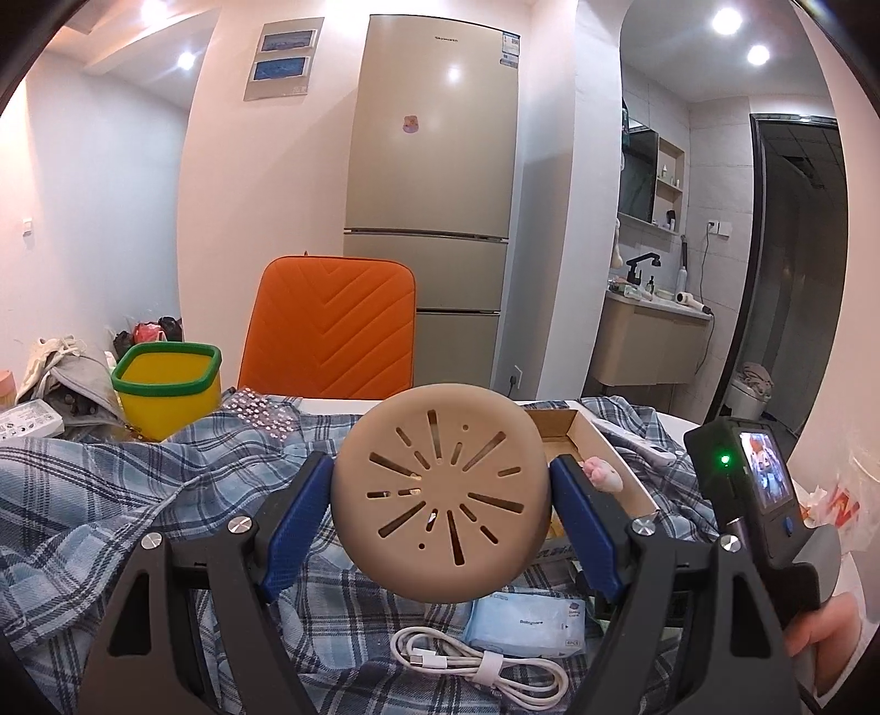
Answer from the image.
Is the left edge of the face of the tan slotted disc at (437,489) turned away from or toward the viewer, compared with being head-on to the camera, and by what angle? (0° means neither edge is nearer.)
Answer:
3° away
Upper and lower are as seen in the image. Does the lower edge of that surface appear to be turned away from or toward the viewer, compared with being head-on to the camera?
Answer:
Toward
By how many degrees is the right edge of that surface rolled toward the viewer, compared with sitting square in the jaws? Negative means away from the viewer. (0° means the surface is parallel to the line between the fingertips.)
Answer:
4
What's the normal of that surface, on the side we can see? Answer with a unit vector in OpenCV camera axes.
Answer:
(-0.05, -0.55, -0.83)
